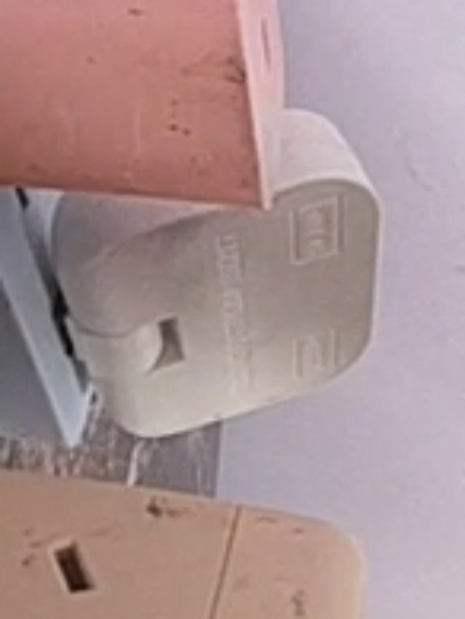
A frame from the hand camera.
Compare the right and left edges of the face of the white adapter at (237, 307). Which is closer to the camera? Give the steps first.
Normal (right, down, forward): x=0.31, y=0.77, z=-0.56
Result: left
